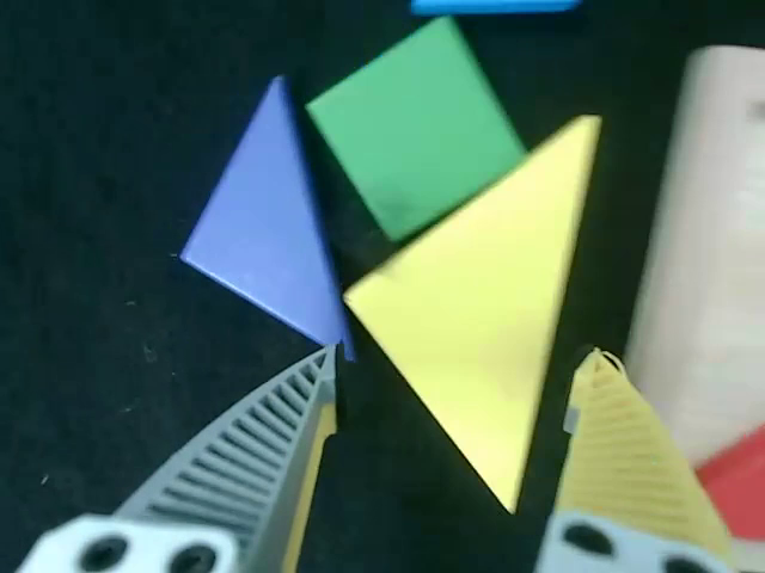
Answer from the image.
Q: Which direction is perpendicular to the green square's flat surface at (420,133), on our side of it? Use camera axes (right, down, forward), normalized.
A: [0.01, 0.22, -0.98]
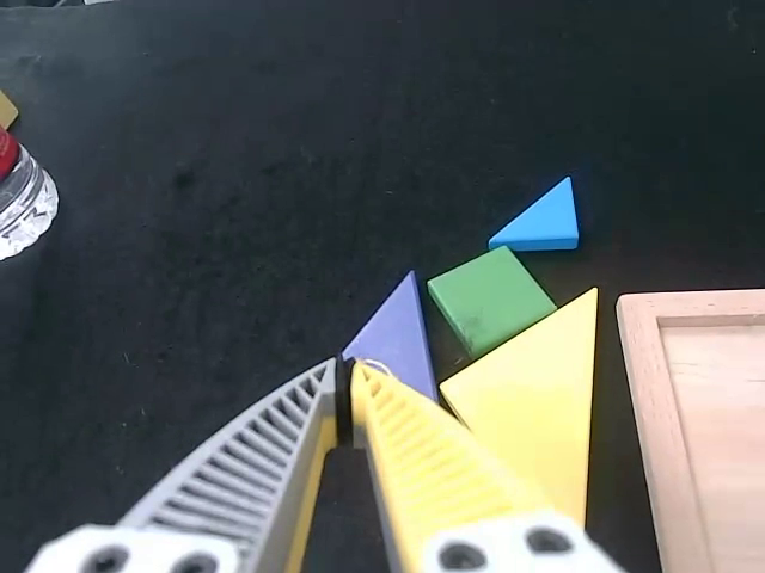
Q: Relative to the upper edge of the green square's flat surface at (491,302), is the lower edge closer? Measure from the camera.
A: Yes
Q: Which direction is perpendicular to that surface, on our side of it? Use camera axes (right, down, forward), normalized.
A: [-0.14, -0.53, -0.84]
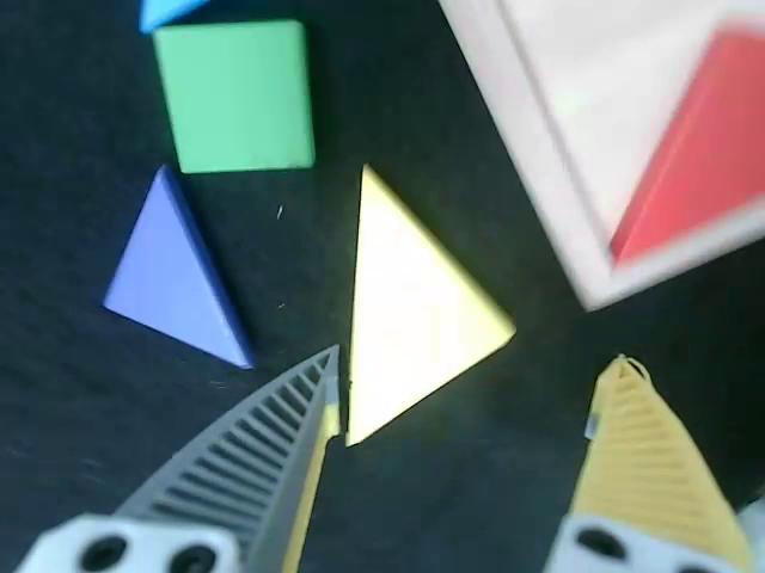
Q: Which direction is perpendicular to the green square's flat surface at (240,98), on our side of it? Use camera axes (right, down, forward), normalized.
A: [0.05, 0.41, -0.91]
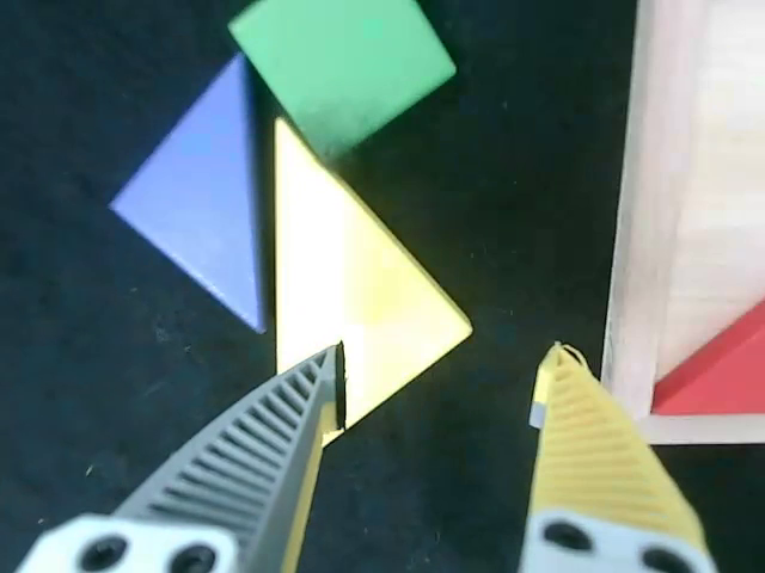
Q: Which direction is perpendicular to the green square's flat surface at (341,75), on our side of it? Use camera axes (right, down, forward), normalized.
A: [-0.07, 0.35, -0.93]
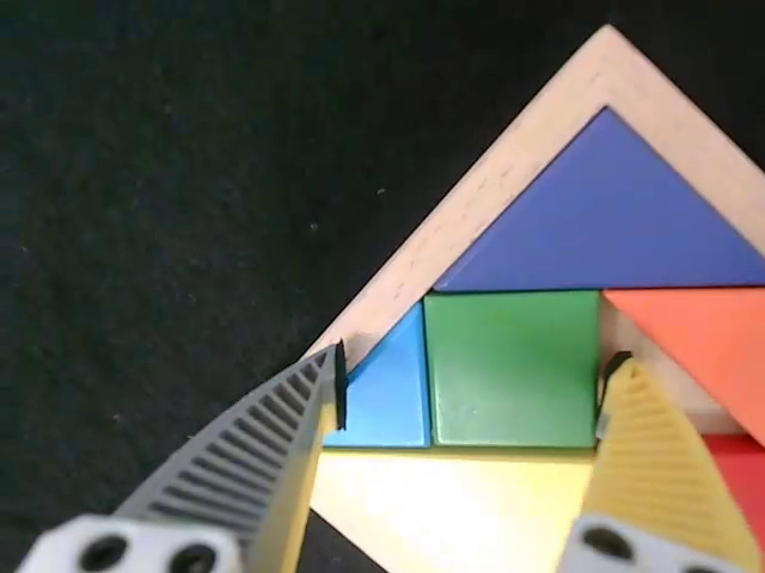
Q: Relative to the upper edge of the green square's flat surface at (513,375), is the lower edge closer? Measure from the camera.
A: No
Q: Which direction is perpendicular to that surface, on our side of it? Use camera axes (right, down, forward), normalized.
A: [-0.14, 0.26, -0.95]
